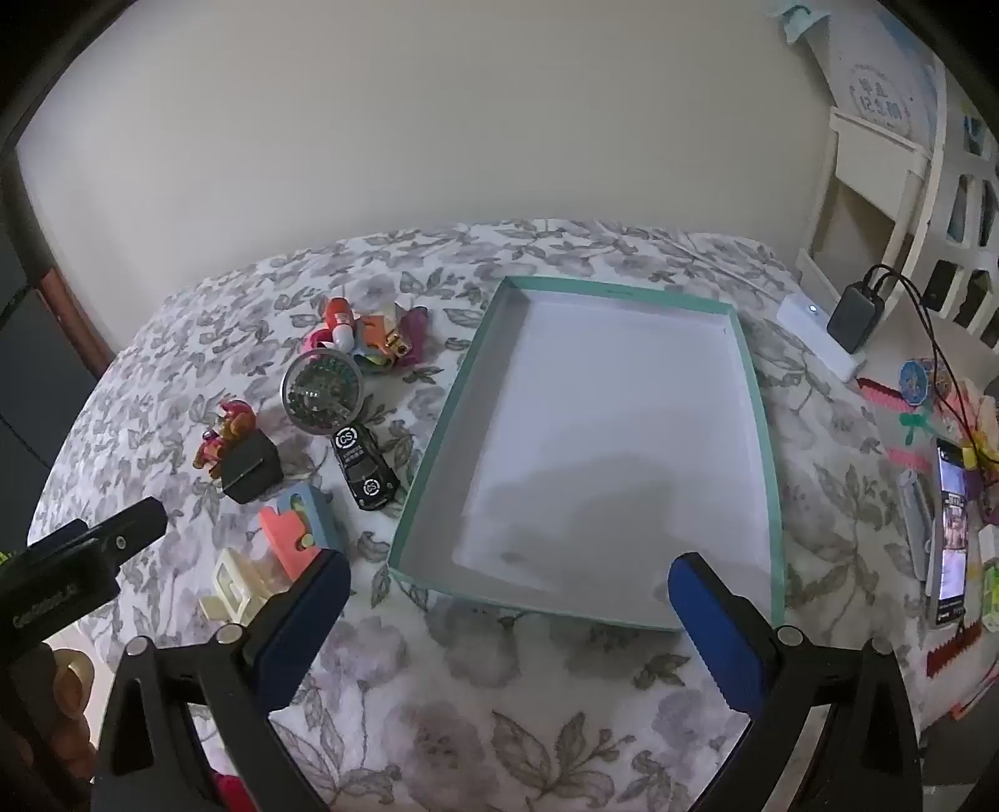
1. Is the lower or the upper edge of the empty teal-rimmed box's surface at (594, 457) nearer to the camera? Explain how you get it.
Normal (right, down, forward): [-0.10, -0.64, -0.77]
Result: lower
